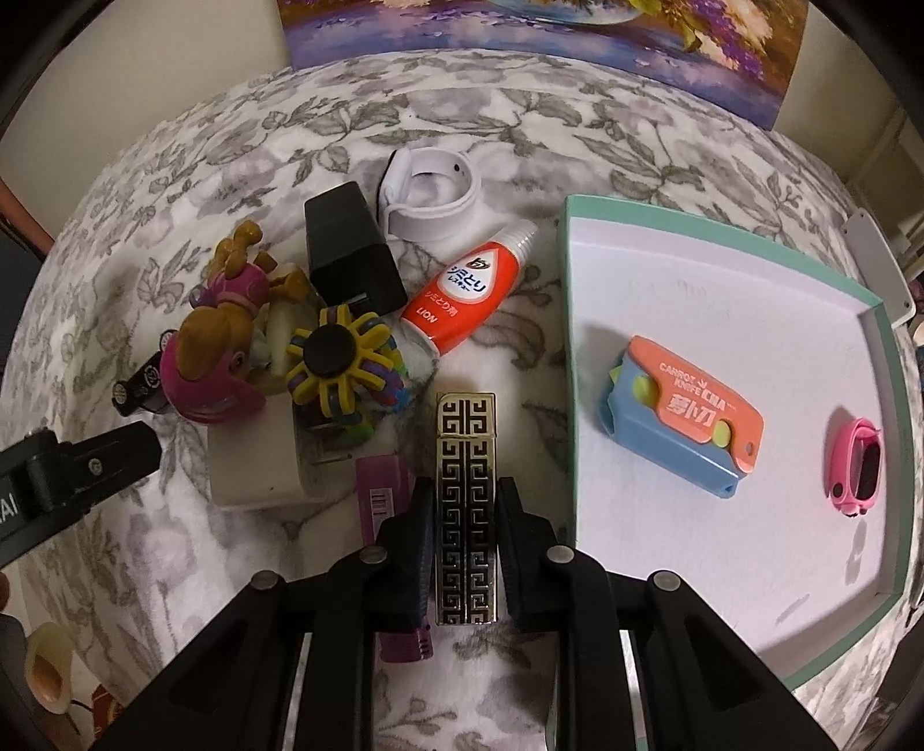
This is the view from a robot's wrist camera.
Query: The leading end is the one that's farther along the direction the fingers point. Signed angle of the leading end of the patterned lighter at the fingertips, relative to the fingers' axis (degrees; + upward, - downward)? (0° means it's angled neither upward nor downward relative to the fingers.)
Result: 57
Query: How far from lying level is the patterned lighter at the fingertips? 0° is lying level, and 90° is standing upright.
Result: 3 deg
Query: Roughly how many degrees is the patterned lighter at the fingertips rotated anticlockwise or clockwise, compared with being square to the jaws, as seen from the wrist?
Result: 0 deg
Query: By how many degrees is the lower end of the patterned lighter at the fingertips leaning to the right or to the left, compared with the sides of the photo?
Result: 0 deg
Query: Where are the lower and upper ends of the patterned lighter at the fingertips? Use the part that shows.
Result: (465, 624) and (465, 393)
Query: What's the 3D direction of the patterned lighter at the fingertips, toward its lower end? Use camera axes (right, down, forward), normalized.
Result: (0.00, 0.93, -0.37)
